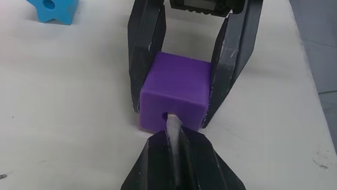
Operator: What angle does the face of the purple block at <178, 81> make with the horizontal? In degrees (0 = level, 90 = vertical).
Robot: 5°.
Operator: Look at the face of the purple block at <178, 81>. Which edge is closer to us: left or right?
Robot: Left.
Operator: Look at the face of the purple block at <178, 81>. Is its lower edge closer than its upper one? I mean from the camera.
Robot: Yes.
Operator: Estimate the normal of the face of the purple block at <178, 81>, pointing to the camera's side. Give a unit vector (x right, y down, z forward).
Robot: (0.10, -0.68, -0.73)
